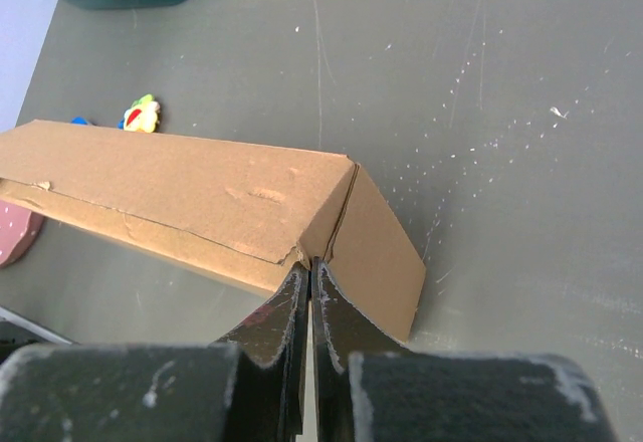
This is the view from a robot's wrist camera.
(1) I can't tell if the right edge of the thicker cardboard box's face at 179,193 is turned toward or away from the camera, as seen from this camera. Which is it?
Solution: Toward the camera.
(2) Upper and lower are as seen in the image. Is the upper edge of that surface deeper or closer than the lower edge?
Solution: Deeper.
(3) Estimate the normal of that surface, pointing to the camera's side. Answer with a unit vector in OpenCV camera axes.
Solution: [-0.18, -0.74, -0.65]
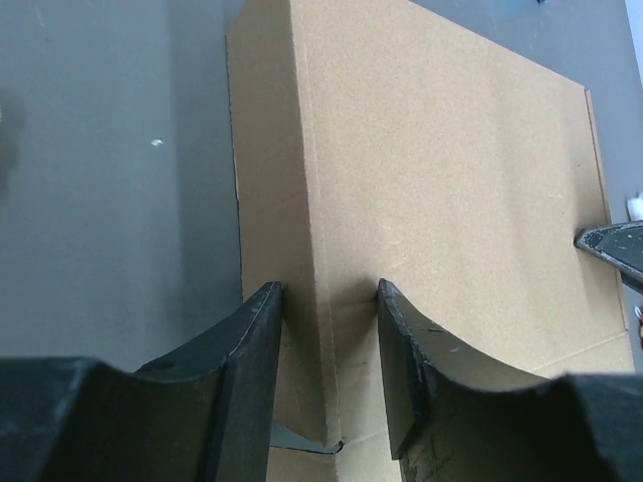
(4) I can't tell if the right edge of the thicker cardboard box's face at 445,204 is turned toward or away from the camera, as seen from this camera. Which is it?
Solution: Away from the camera.
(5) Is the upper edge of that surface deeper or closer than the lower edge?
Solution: Deeper.
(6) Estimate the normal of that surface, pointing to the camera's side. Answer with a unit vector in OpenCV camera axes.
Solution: [0.55, -0.14, -0.82]
